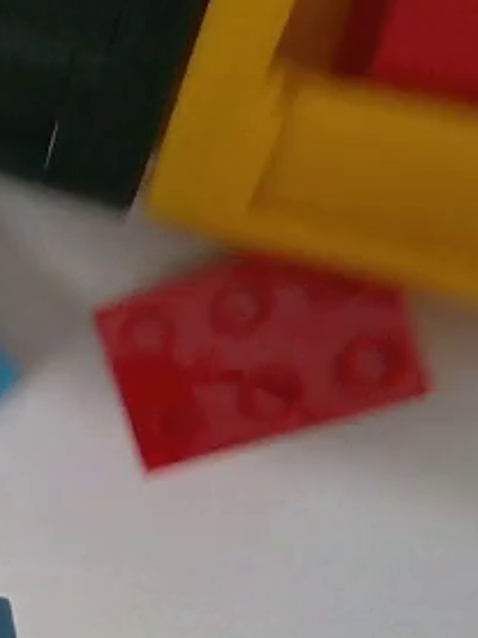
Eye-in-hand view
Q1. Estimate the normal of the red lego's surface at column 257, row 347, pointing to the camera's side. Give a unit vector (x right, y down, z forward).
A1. (0.12, -0.09, -0.99)

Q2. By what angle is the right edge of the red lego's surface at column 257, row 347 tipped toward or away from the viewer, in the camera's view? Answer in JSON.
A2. {"direction": "away", "degrees": 8}

